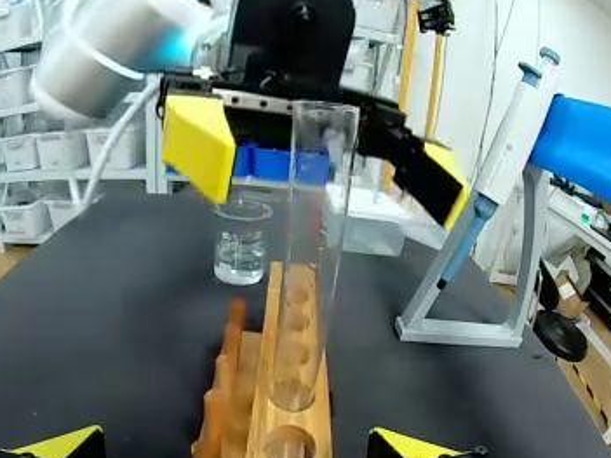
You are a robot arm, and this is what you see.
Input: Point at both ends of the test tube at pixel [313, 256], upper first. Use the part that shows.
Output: [325, 102] and [291, 410]
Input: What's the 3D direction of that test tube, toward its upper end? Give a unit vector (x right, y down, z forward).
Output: [0.09, -0.95, -0.29]
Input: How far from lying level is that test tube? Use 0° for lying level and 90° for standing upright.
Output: 86 degrees
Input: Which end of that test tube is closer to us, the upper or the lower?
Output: upper
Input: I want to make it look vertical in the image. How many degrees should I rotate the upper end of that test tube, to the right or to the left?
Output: turn it 6 degrees left
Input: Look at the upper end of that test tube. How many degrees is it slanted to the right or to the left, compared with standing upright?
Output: 2 degrees left
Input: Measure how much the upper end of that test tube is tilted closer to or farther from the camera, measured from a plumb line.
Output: 3 degrees farther
